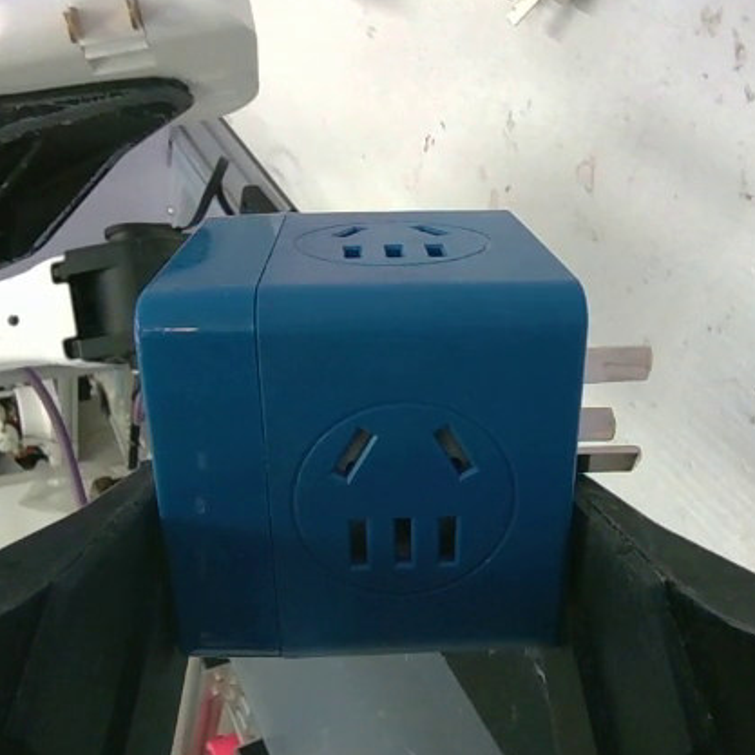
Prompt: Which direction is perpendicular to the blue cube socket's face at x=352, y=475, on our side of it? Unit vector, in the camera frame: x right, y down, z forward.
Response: x=0.02, y=0.33, z=-0.94

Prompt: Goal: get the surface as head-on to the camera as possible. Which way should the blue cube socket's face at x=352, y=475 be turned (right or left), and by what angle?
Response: 0 deg.

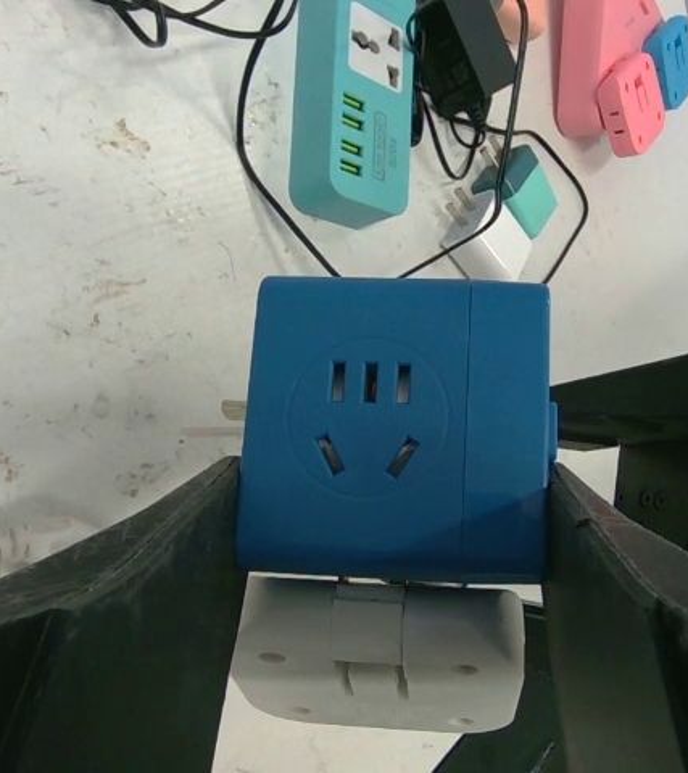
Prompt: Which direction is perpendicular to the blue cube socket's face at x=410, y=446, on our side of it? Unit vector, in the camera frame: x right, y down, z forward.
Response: x=-0.16, y=-0.29, z=-0.94

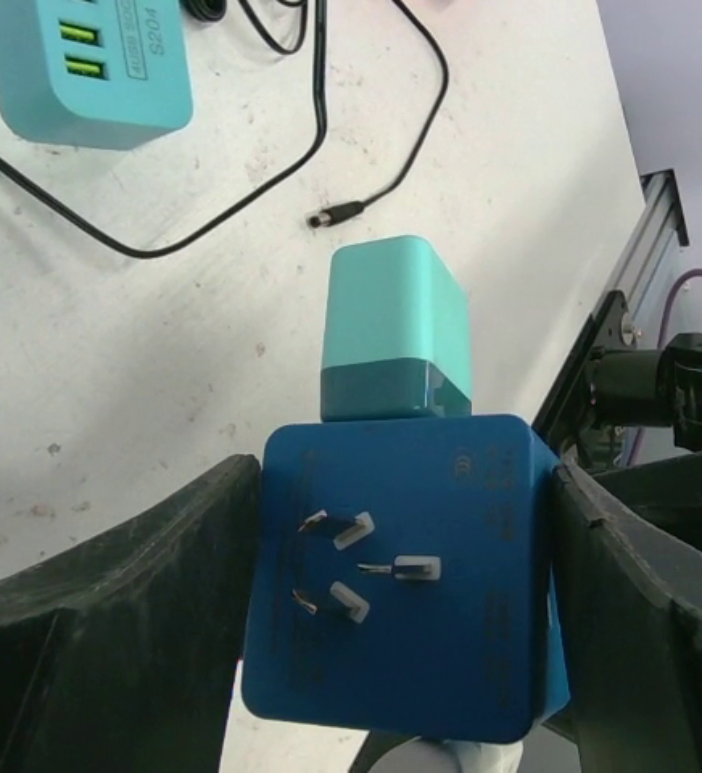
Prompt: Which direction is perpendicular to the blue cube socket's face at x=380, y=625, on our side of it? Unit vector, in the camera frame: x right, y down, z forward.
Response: x=-0.38, y=-0.25, z=-0.89

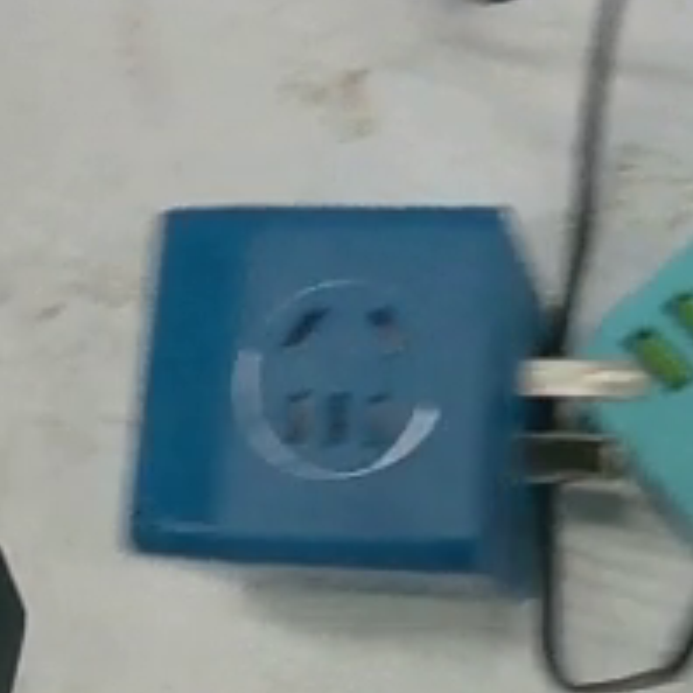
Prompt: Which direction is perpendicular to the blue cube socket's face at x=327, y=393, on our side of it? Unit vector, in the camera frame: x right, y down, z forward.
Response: x=-0.23, y=-0.24, z=-0.94

